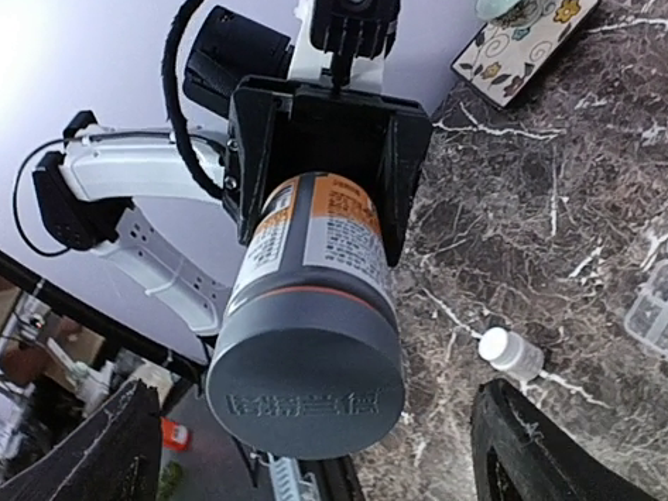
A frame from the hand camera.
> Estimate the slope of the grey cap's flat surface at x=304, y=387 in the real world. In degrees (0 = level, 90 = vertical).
78°.
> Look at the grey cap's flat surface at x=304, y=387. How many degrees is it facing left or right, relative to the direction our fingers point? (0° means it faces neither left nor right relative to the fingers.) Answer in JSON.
{"direction": "left", "degrees": 2}
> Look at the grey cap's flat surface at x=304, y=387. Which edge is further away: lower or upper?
Lower.
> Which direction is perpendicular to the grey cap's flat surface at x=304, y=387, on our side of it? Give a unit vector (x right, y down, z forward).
[0.00, 0.46, -0.89]
